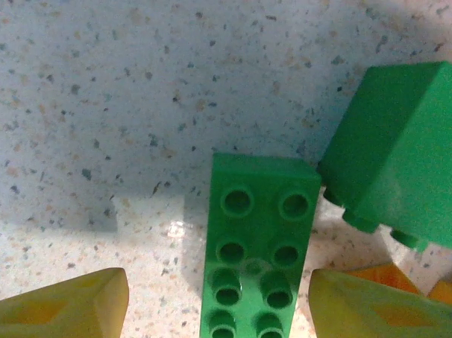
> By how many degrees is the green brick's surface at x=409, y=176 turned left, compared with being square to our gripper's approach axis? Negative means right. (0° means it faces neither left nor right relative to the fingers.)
1
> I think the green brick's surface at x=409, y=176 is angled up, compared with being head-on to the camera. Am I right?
No
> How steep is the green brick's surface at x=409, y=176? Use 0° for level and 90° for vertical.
2°
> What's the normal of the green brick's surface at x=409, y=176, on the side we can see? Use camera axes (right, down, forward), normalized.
x=0.00, y=0.29, z=-0.96
